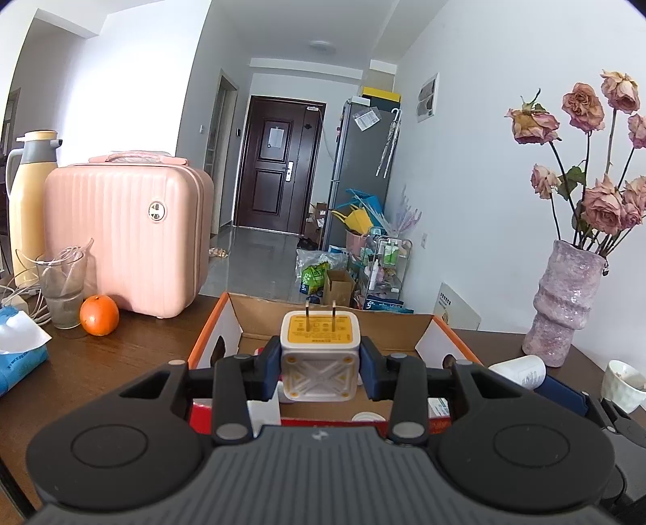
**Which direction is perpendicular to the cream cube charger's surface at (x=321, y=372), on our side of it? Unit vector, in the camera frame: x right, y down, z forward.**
[0.02, 0.36, -0.93]

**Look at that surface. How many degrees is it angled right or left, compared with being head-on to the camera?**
Right by 1 deg

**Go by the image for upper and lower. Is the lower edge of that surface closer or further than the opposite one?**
Further

